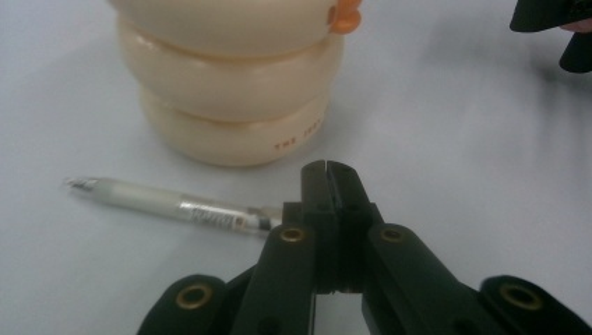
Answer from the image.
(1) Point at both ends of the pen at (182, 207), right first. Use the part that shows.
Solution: (279, 226) and (64, 183)
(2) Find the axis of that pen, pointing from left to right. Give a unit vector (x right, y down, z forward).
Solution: (0.98, 0.19, 0.01)
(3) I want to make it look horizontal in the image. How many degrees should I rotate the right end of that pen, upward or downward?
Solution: turn it 11 degrees up
